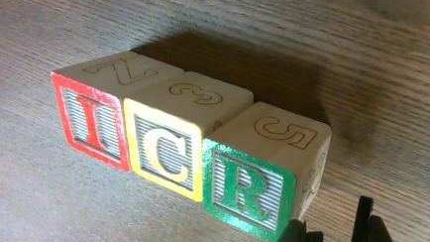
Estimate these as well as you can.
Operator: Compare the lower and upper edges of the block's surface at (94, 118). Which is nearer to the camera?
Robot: the upper edge
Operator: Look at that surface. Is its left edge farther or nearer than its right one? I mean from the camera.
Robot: farther
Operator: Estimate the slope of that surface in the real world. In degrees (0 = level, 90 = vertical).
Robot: 1 degree
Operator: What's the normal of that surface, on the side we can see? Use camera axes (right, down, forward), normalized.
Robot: x=-0.58, y=0.42, z=-0.70
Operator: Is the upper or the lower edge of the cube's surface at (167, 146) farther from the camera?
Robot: the lower edge
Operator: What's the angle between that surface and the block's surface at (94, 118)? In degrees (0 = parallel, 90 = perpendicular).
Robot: 1 degree
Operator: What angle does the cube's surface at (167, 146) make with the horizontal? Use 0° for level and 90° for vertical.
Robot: 0 degrees
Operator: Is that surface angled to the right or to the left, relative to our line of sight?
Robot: to the left
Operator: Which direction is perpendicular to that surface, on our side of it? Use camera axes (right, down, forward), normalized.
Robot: x=-0.59, y=0.40, z=-0.70
